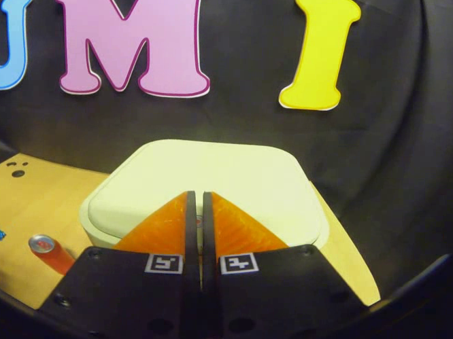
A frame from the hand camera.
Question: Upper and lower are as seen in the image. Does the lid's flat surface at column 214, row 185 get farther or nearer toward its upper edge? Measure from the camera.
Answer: Farther

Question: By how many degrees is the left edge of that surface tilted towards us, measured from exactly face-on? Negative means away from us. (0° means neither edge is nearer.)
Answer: 7

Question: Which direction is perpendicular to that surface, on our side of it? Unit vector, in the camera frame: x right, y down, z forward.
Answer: [0.10, -0.83, -0.55]

